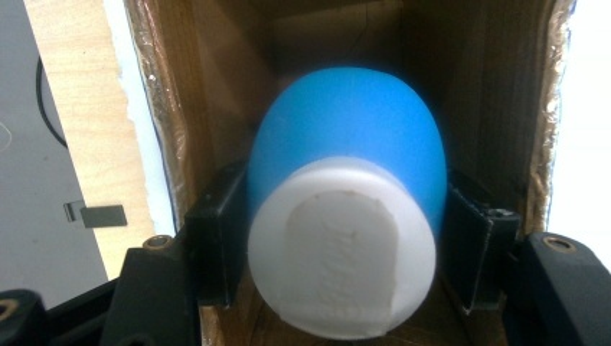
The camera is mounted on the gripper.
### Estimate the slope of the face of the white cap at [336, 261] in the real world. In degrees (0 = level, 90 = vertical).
3°

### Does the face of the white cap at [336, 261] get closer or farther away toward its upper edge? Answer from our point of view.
Closer

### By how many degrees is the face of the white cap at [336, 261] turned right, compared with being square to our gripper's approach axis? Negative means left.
-6

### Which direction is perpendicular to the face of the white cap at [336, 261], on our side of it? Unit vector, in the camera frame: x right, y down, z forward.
(-0.10, 0.22, -0.97)

